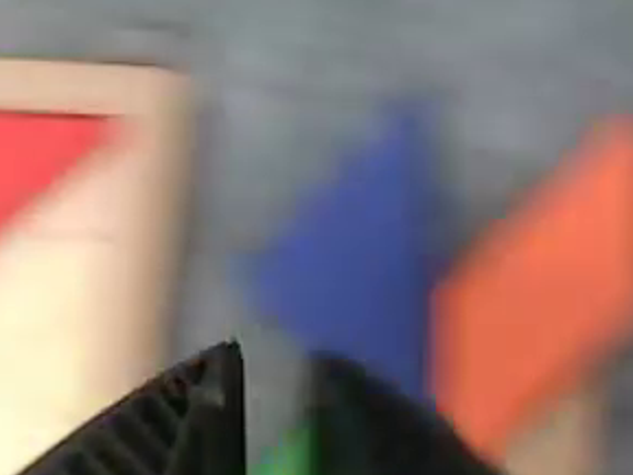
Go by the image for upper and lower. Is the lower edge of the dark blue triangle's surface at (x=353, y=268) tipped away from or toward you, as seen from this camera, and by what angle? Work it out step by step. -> Normal (right, down, forward): [0.07, -0.12, -0.99]
Result: Toward me by 5°.
